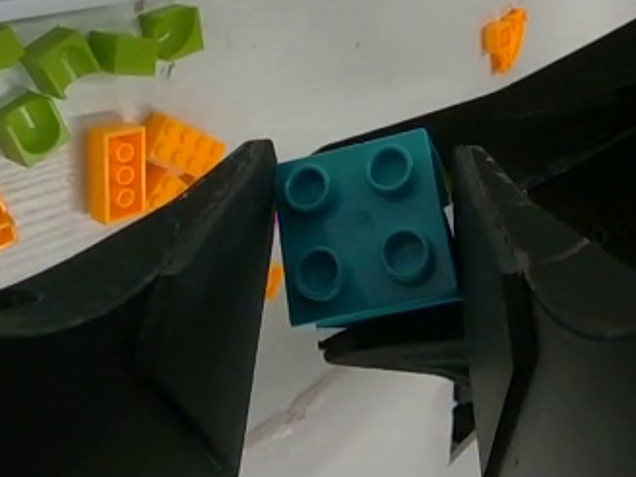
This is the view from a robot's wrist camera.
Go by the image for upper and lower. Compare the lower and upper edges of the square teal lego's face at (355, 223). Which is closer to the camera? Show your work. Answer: Normal (right, down, forward): [-0.24, -0.17, -0.96]
Result: lower
